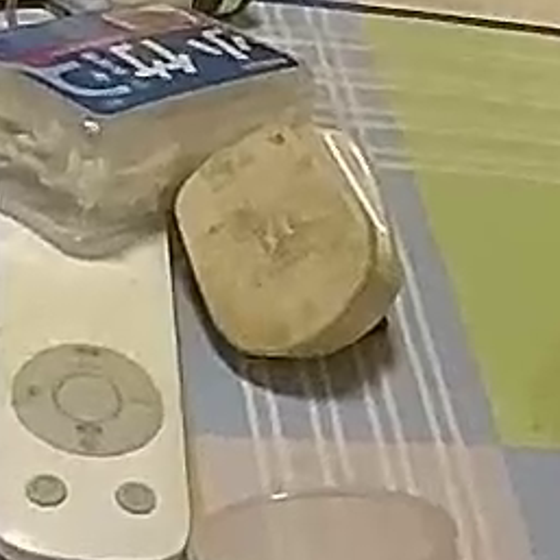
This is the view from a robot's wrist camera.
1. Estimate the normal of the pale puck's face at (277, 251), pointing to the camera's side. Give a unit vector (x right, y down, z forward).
(-0.41, -0.11, -0.91)
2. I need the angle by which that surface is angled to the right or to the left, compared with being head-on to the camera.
24 degrees to the left
